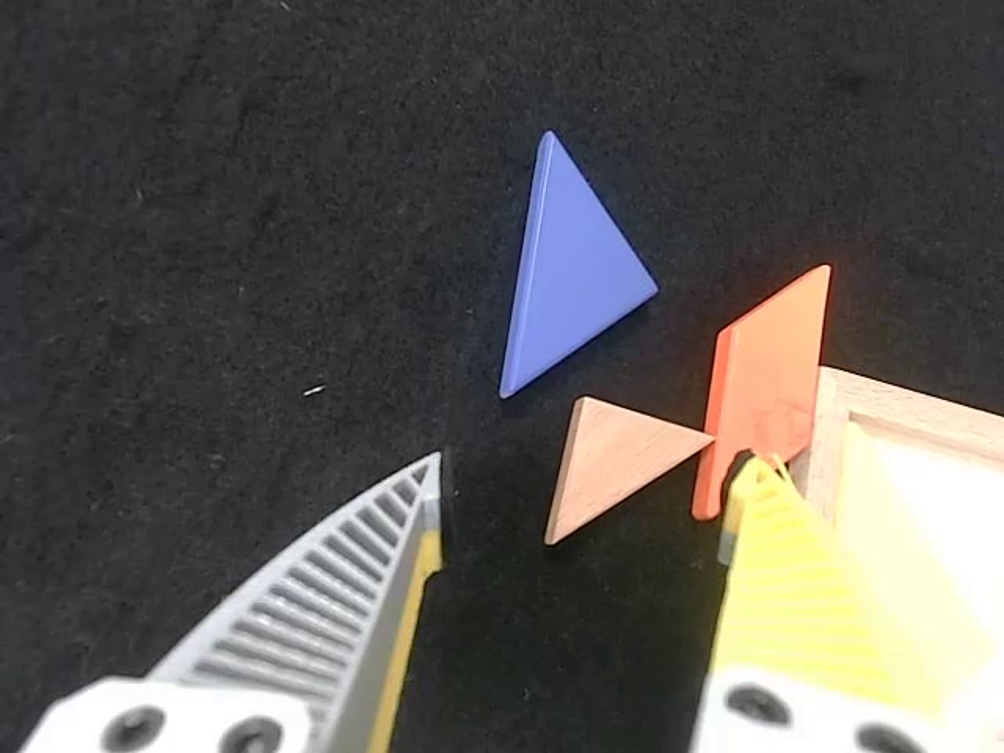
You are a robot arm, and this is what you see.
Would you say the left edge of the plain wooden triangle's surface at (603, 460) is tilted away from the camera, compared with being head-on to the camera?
no
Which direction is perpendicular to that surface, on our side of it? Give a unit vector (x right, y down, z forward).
x=0.28, y=-0.13, z=-0.95
